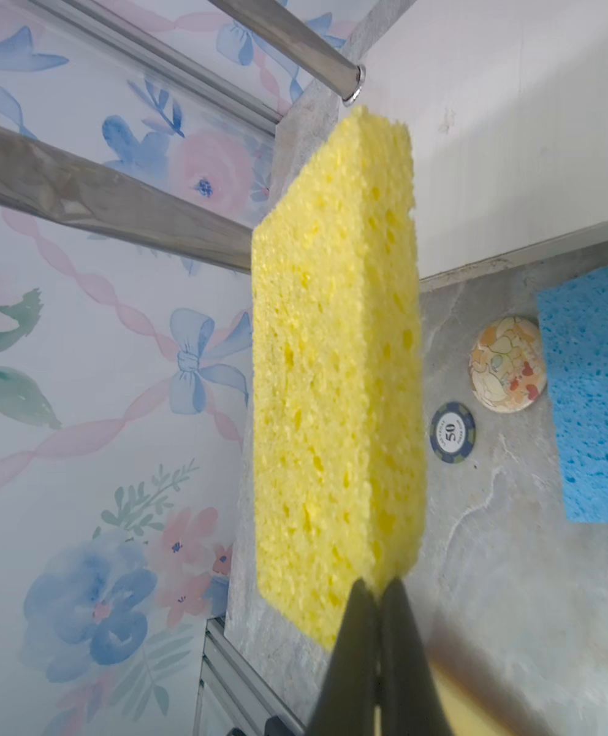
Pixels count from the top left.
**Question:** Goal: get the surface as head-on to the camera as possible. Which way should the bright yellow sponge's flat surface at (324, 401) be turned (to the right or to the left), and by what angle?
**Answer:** Turn it to the right by 63 deg.

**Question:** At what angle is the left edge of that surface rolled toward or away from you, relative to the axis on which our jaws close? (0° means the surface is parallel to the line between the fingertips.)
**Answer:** Away from me by 56 deg.

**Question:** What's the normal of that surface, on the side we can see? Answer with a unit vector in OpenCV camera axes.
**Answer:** x=-0.91, y=-0.03, z=-0.41

